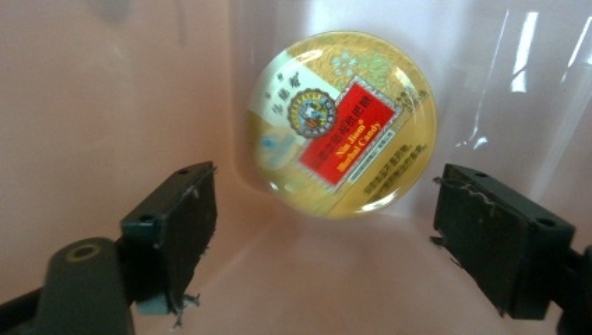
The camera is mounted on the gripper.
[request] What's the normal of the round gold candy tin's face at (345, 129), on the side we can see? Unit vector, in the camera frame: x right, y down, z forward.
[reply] x=-0.18, y=0.36, z=-0.92
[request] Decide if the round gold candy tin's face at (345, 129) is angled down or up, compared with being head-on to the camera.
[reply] Down
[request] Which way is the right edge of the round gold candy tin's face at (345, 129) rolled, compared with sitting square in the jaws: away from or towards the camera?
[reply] Towards
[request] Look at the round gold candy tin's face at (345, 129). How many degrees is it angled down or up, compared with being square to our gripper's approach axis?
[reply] Down by 4 deg
